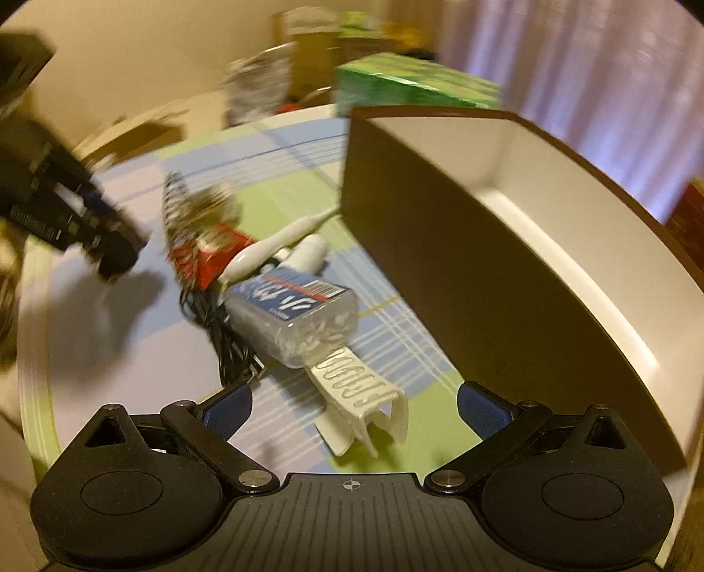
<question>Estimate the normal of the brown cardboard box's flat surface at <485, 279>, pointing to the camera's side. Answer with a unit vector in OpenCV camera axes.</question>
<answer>x=-0.87, y=0.31, z=-0.39</answer>
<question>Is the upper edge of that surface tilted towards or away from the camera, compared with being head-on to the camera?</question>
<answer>Towards the camera</answer>
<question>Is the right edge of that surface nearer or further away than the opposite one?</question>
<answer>Nearer</answer>
